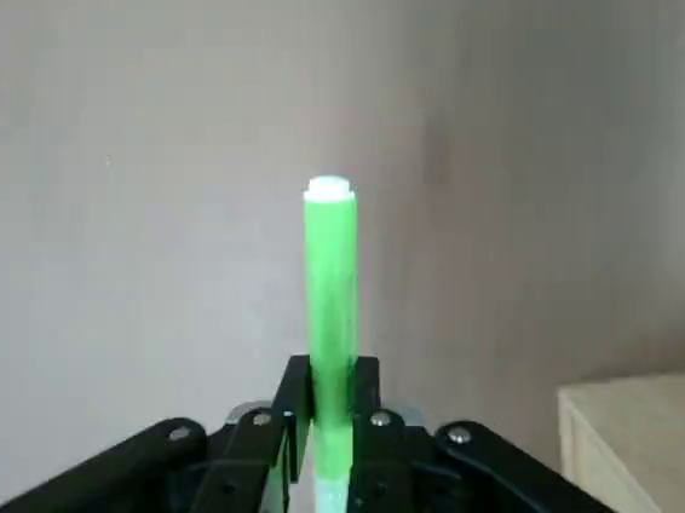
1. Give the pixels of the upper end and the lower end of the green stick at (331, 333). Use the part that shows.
(327, 175) and (335, 512)
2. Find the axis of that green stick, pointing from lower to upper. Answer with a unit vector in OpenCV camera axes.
x=-0.02, y=-0.99, z=-0.16
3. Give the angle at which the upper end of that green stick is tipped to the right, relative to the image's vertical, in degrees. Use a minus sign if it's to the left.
-1
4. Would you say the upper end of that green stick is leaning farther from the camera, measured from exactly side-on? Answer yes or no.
no
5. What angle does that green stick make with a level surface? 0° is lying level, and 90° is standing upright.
2°
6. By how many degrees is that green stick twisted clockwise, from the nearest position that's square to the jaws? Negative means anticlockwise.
-1
